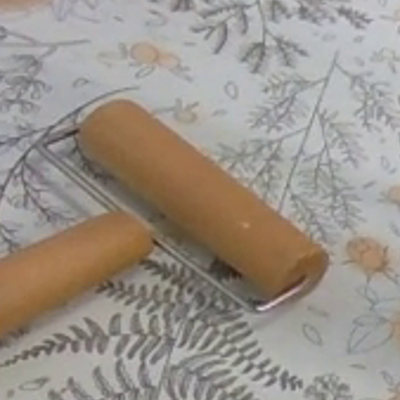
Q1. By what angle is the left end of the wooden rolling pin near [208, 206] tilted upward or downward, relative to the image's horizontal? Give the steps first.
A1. Ends: left [89, 113]; right [313, 287]
Result: Up by 38 deg

